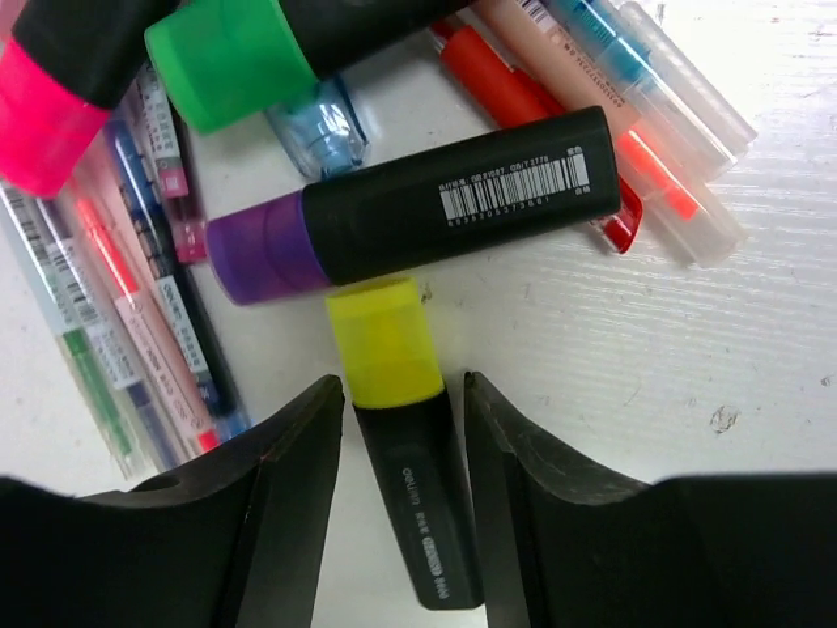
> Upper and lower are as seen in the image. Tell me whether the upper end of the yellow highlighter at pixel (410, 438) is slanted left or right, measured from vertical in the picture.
left
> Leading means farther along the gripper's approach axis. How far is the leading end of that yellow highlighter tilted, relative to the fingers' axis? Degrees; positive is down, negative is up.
-54
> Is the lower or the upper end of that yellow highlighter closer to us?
upper
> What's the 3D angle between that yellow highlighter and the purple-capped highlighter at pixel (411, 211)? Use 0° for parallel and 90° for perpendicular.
85 degrees
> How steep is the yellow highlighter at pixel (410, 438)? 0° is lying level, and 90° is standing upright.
1 degree
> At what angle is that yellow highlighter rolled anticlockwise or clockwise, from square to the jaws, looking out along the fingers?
14 degrees anticlockwise
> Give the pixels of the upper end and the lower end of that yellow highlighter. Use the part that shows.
(372, 283) and (453, 613)
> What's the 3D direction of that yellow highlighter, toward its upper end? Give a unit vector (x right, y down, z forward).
[-0.21, -0.95, -0.24]
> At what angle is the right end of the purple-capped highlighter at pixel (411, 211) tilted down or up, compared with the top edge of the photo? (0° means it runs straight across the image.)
17 degrees up
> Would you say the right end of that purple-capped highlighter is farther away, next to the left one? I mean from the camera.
nope
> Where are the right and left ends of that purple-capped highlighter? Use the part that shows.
(613, 151) and (214, 271)
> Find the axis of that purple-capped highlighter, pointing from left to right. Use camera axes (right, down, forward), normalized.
[0.94, -0.24, -0.24]
